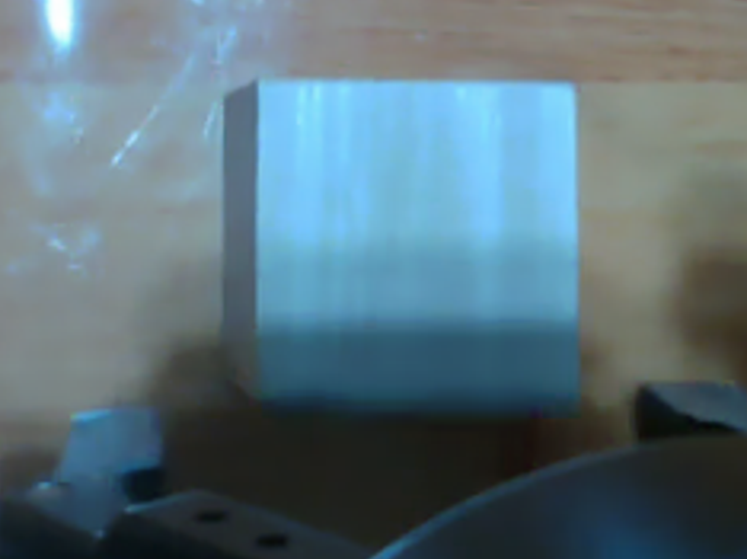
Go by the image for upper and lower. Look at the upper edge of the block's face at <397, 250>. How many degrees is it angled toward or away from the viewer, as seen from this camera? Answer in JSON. {"direction": "toward", "degrees": 3}
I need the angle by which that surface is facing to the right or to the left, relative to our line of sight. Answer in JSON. {"direction": "right", "degrees": 12}
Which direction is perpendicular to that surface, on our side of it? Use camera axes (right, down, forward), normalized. [0.19, 0.07, -0.98]
